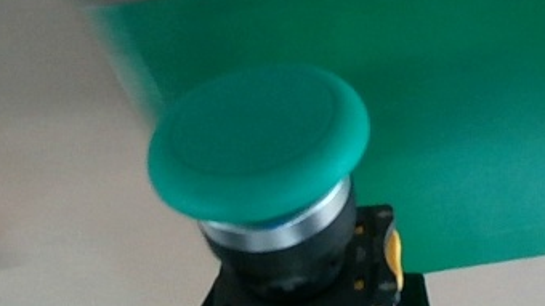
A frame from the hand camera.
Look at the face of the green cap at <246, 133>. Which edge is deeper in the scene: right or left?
The left edge.

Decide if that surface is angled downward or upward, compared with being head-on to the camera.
Upward.

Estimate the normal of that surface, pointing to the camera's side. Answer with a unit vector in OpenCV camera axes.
x=-0.19, y=-0.66, z=-0.73

